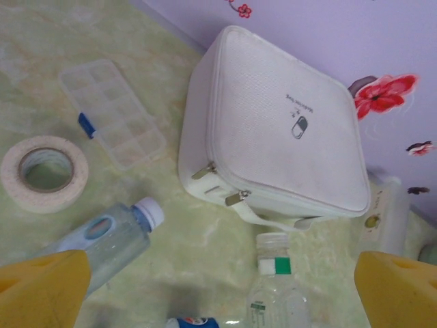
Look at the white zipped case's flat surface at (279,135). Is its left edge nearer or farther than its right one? Nearer.
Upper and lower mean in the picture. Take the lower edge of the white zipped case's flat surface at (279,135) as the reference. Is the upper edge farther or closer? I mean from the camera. Farther.
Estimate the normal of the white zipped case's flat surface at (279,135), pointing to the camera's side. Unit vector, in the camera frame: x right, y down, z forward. (0.50, -0.32, -0.81)
